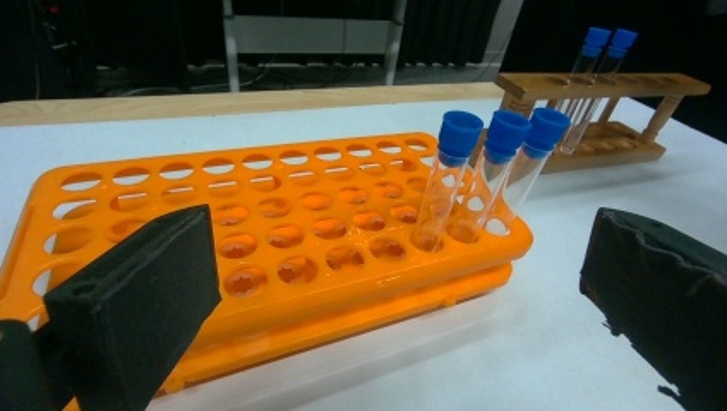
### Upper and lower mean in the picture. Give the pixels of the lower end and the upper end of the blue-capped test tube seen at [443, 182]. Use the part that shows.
[422, 250] and [465, 112]

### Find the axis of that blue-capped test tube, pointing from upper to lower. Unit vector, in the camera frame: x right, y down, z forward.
(-0.09, 0.72, 0.69)

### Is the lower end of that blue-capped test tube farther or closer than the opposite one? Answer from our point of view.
farther

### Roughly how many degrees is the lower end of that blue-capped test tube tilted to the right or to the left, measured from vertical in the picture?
17° to the left

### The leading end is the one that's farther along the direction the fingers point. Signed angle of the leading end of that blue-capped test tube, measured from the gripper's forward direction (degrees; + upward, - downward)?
-64

